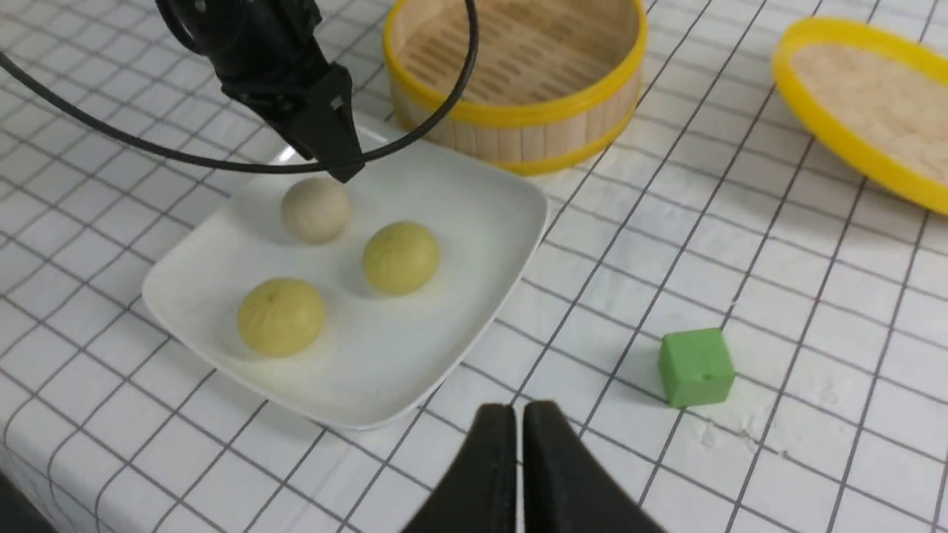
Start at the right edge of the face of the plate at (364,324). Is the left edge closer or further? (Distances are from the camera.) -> further
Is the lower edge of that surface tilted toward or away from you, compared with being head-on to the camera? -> toward
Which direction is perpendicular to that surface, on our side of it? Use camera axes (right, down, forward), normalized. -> x=-0.08, y=-0.61, z=-0.79
